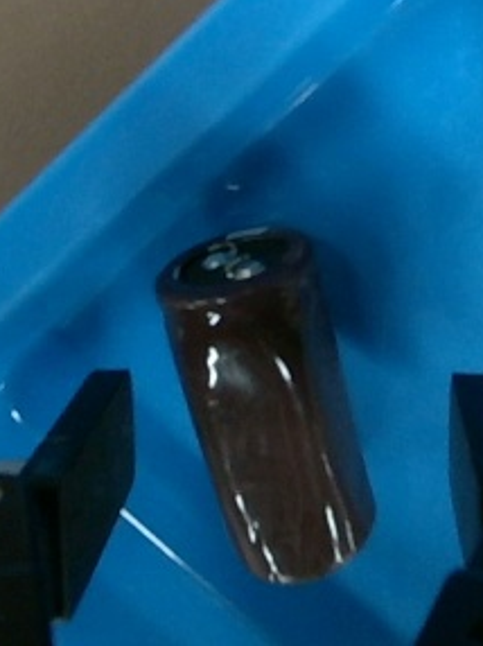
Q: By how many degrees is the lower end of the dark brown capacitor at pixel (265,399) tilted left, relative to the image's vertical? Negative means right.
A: -16
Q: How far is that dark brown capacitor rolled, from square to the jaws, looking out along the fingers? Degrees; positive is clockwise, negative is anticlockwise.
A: -12
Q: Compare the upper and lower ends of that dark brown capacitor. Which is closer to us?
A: Upper.
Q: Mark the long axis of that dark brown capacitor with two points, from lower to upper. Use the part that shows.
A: (316,578) and (220,237)
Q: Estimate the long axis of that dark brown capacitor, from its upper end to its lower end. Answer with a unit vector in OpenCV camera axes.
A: (0.26, 0.88, 0.41)
